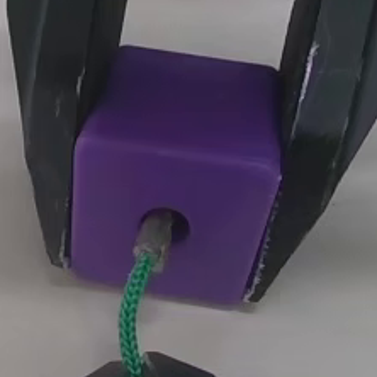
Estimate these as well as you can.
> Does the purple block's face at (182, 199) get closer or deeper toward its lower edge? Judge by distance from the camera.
deeper
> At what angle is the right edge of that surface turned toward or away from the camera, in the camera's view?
6° toward the camera
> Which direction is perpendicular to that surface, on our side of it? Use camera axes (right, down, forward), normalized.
x=-0.09, y=0.55, z=-0.83
